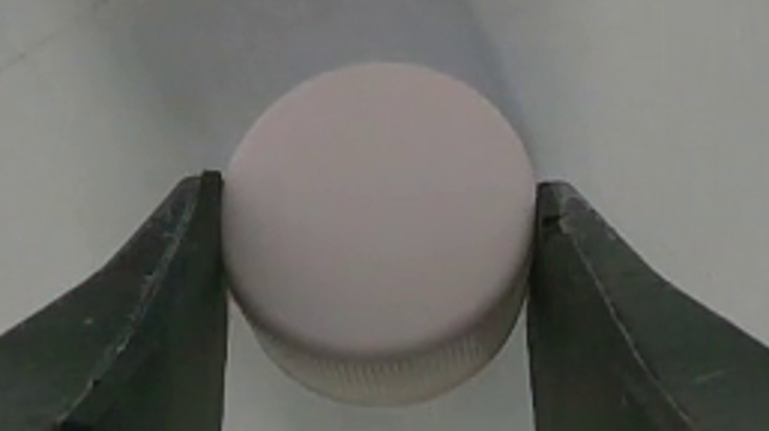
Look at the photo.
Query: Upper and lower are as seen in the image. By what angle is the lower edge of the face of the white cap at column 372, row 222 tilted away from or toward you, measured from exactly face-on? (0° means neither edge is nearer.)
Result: 14° toward me
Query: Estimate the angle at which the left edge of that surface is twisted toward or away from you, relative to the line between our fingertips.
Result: 1° away from me
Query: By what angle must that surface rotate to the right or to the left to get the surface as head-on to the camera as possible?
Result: turn it 3° to the right
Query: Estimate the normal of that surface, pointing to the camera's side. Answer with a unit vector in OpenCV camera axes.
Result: [-0.04, -0.25, -0.97]
